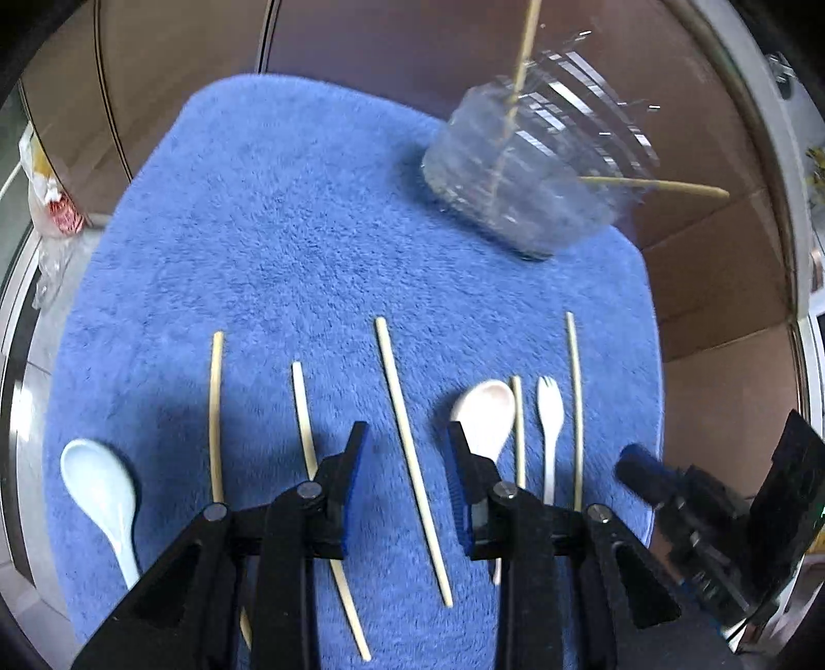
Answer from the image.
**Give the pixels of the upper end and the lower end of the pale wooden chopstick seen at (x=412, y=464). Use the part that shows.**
(x=378, y=317) and (x=449, y=607)

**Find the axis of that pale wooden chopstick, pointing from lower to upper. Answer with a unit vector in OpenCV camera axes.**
x=-0.23, y=-0.96, z=0.18

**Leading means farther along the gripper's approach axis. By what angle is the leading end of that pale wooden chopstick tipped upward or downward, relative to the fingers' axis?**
66 degrees upward

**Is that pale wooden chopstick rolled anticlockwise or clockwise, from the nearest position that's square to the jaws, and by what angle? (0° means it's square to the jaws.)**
15 degrees anticlockwise

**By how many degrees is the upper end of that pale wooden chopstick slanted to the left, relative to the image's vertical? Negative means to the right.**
14

